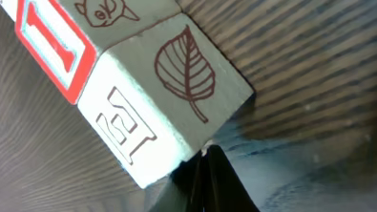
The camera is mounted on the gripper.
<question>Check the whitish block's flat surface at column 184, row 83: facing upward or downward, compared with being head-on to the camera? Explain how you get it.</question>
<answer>Normal (right, down, forward): (0.39, -0.35, -0.85)
Result: upward</answer>
